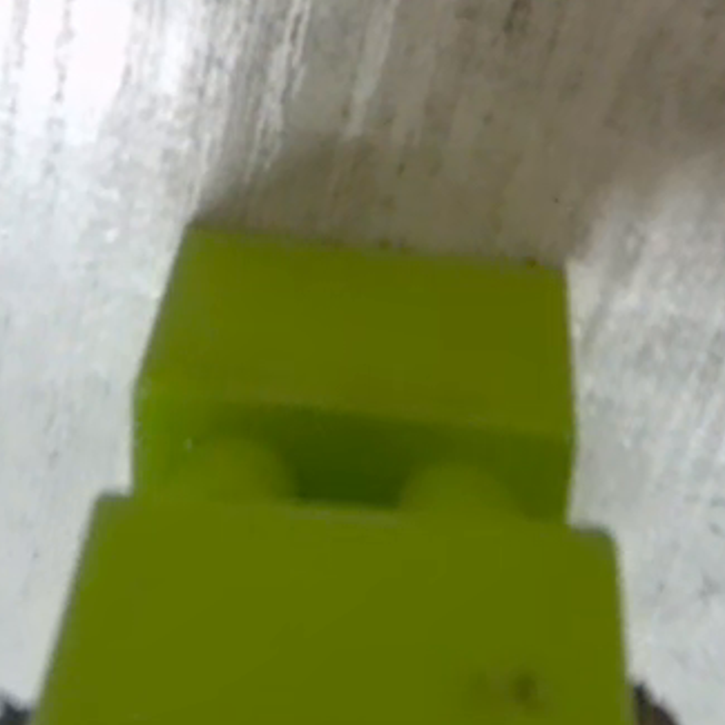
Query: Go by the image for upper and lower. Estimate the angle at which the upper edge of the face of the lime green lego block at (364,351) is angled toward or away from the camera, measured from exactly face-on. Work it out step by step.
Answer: Normal (right, down, forward): x=0.11, y=-0.80, z=-0.59
Result: Away by 54°.
